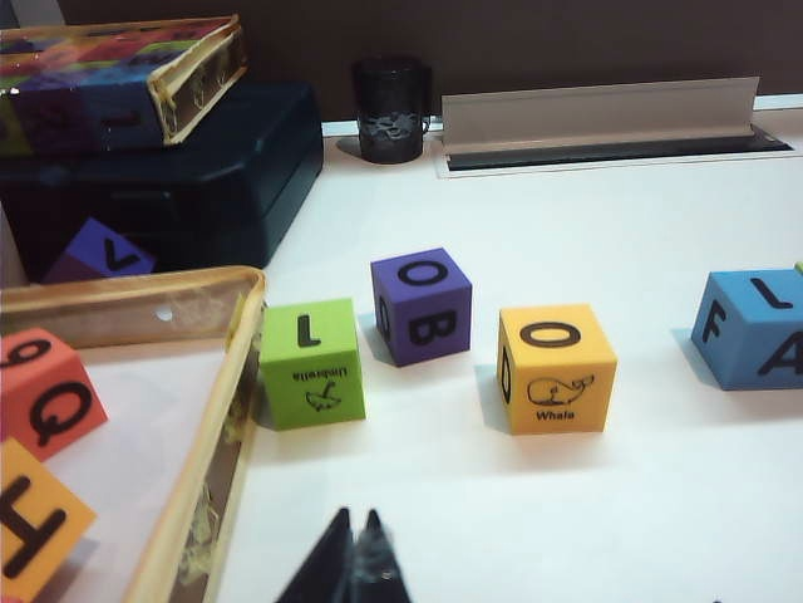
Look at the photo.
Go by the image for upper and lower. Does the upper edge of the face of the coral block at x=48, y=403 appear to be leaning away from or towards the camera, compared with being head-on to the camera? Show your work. Normal (right, down, forward): (0.81, 0.29, -0.51)
Result: towards
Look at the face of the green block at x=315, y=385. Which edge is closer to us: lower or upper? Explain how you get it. Normal (right, down, forward): (0.14, 0.56, -0.82)
Result: upper
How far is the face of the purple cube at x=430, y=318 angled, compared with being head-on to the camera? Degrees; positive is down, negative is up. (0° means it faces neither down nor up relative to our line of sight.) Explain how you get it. Normal (right, down, forward): (0.29, 0.52, -0.80)
Result: 35
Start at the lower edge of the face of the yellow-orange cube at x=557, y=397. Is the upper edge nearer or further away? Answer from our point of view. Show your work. Normal (right, down, forward): (-0.03, 0.57, -0.82)
Result: nearer
